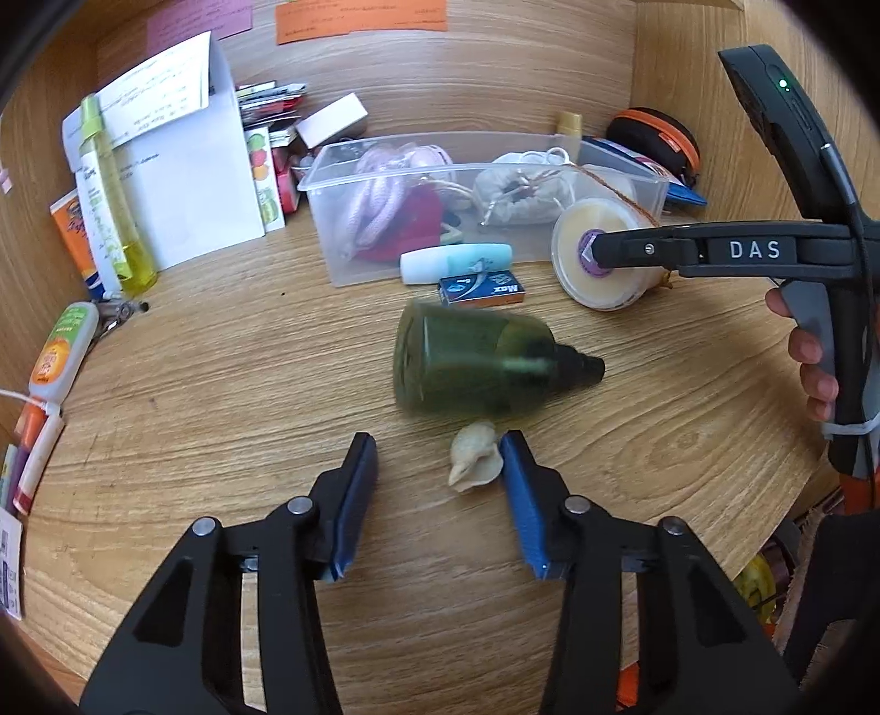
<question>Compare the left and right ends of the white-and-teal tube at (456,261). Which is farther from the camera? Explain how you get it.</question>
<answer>Ends: left (399,270); right (513,254)
Axis, right to left (right, down, forward): (-0.97, 0.19, -0.13)
Result: the right end</answer>
